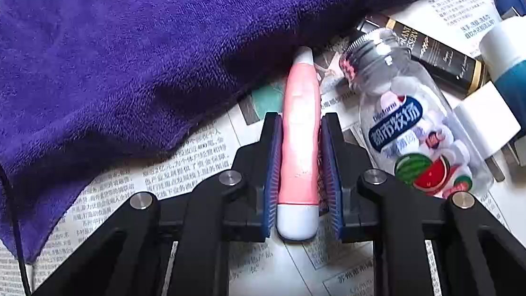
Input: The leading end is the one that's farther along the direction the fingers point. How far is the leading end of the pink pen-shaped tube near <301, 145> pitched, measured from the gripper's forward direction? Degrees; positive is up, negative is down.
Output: 44
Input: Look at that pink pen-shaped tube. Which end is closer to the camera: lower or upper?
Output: lower
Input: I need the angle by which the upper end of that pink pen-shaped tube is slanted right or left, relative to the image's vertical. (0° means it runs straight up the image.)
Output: right by 3°
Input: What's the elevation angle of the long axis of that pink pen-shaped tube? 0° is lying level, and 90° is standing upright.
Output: 3°
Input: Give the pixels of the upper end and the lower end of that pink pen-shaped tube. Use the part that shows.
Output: <305, 47> and <296, 242>
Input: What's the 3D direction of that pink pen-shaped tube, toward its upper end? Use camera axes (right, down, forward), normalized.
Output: [0.09, -0.98, 0.19]
